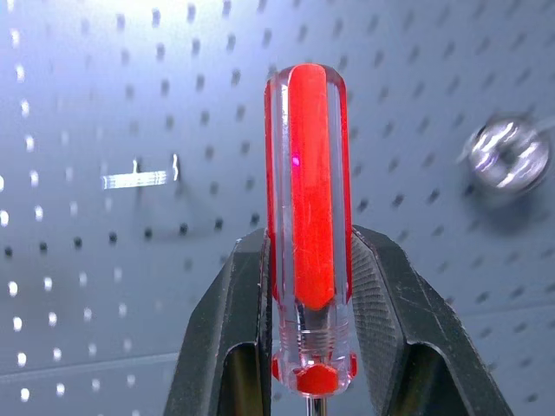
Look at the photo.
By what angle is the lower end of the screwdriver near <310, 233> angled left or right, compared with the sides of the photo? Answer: Right by 3 degrees.
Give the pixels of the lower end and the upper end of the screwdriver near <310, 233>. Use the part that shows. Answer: <319, 415> and <301, 64>
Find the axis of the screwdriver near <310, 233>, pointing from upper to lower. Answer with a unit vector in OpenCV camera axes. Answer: [0.06, 1.00, 0.02]
